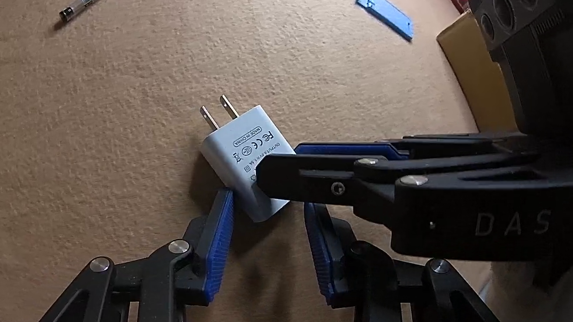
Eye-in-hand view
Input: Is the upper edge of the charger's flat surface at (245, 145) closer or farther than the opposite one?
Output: farther
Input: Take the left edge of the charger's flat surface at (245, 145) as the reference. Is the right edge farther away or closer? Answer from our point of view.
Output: farther away
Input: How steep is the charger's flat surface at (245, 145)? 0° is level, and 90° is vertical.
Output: 3 degrees
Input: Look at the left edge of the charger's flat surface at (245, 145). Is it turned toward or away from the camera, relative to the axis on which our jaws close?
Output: toward the camera
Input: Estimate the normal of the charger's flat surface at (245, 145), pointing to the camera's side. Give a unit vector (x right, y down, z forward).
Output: (0.42, -0.18, -0.89)
